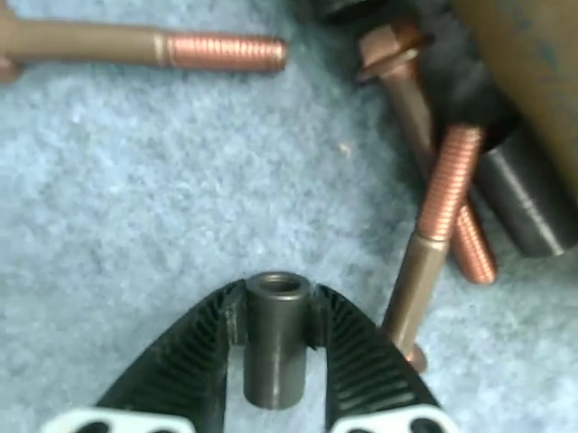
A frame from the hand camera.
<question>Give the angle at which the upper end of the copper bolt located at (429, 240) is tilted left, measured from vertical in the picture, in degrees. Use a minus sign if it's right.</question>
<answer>-20</answer>
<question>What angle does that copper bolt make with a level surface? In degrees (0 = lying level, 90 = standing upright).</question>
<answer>3 degrees</answer>
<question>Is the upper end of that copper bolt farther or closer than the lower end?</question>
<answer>closer</answer>
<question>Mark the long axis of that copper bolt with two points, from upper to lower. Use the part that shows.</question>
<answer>(471, 125) and (389, 352)</answer>
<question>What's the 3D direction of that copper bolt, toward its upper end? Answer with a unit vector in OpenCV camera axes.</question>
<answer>[0.23, -0.93, -0.30]</answer>
